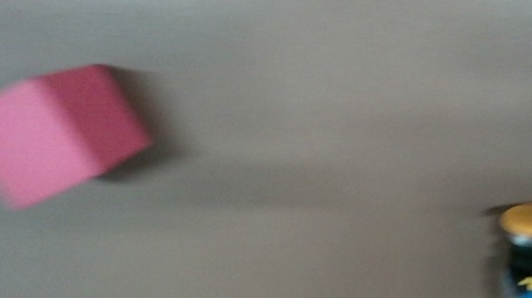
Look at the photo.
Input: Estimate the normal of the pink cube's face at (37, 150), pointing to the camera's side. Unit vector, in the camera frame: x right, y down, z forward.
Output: (-0.25, 0.28, -0.93)
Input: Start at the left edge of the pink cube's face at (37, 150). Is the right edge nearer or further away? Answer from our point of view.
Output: Nearer.
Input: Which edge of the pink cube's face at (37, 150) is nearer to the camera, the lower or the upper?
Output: Upper.
